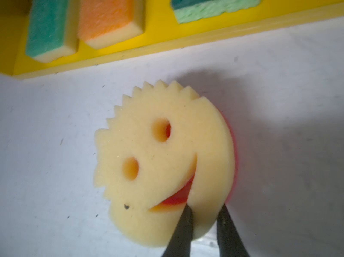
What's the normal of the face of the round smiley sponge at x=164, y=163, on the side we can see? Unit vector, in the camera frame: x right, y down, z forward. x=-0.54, y=-0.10, z=-0.84
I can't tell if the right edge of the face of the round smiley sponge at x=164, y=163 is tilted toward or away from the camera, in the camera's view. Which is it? Toward
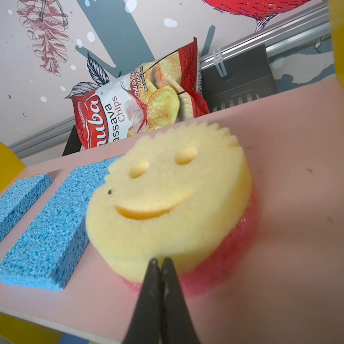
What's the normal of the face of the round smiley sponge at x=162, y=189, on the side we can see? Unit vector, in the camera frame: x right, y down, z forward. x=-0.35, y=-0.72, z=-0.60
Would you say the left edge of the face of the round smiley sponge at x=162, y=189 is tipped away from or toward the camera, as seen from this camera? Away
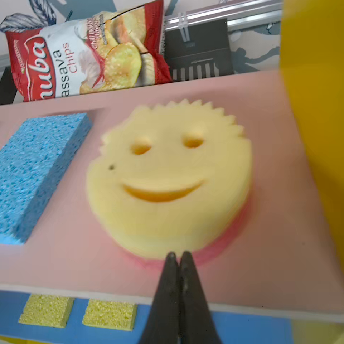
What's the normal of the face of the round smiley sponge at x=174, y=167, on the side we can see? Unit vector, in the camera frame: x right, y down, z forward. x=-0.22, y=-0.57, z=-0.79
